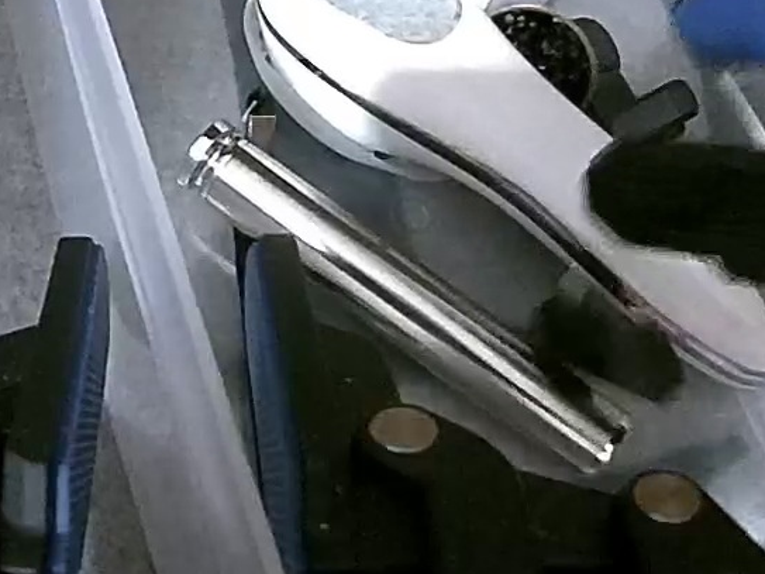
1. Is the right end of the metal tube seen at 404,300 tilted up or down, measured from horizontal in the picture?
Down
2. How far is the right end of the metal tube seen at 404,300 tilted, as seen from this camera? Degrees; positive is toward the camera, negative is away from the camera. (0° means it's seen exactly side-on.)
-6
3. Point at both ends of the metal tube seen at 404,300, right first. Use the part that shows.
610,459 and 198,135
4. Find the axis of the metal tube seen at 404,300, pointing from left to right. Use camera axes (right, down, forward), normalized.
x=0.78, y=0.62, z=0.06
